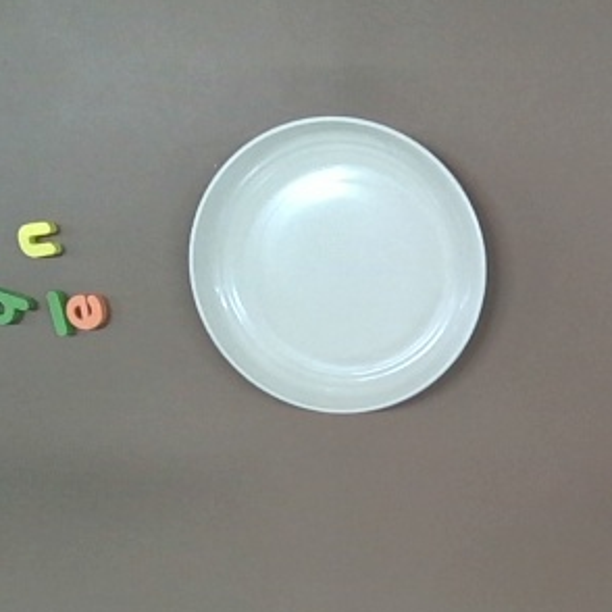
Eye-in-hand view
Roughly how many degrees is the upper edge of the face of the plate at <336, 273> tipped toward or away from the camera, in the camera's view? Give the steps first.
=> Normal (right, down, forward): (-0.25, 0.15, -0.96)
Result: 6° toward
